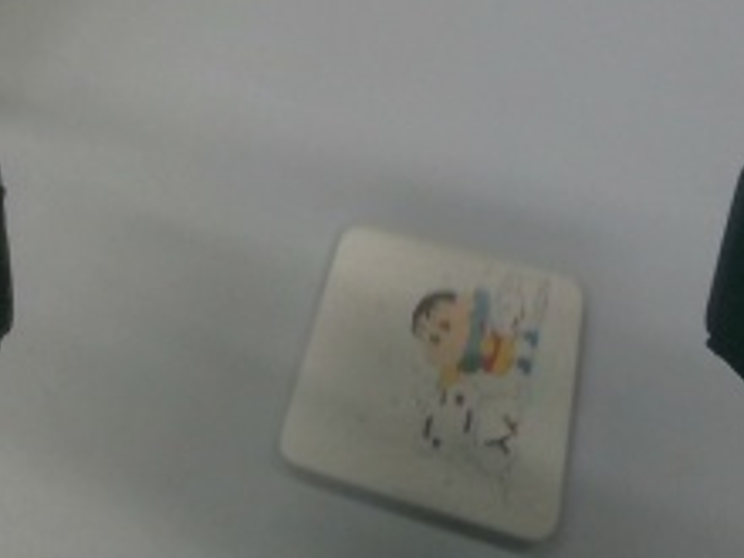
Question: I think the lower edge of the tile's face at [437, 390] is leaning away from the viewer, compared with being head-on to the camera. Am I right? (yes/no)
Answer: no

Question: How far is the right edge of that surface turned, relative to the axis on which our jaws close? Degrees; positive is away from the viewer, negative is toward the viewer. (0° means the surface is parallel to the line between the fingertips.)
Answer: -6

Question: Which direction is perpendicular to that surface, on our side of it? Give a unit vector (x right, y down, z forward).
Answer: [0.01, -0.37, -0.93]

